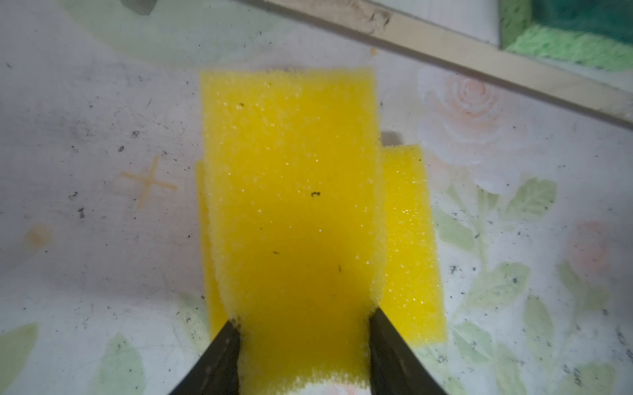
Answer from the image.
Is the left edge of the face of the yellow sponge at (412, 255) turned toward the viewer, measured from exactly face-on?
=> yes
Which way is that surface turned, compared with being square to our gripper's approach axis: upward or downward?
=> up
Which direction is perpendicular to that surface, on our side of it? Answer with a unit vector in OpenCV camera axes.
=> (0.18, -0.07, -0.98)
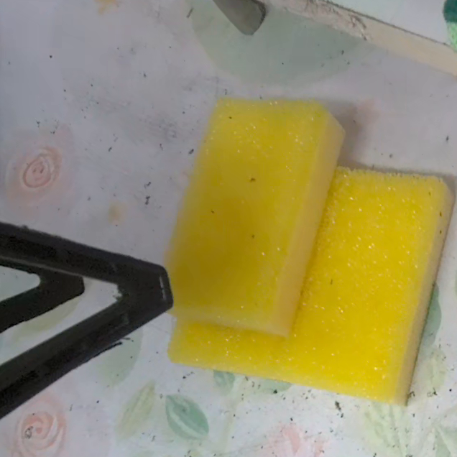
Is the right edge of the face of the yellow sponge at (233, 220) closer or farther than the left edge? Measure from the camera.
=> closer
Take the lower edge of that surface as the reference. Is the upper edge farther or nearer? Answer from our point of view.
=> farther
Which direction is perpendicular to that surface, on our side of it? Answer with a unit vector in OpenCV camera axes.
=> (-0.63, -0.43, -0.64)
